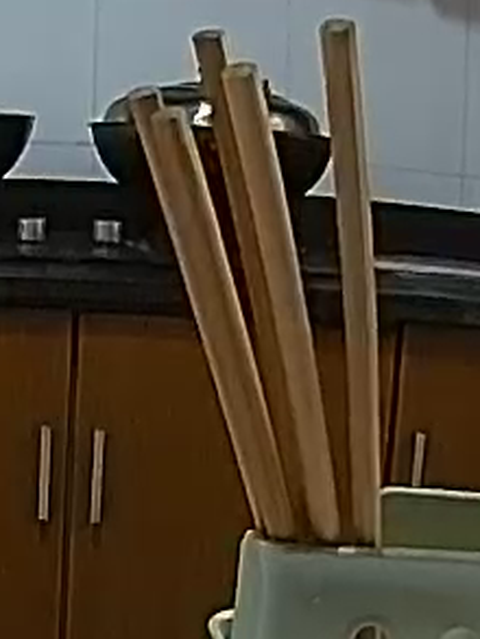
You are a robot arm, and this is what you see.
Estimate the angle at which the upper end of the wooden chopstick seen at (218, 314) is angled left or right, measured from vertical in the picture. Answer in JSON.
{"direction": "left", "degrees": 16}
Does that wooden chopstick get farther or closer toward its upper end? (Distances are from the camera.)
Closer.
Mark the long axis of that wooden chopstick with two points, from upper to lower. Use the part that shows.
(150, 89) and (279, 543)
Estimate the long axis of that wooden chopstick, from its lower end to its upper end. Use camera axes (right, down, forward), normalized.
(-0.22, -0.86, -0.45)
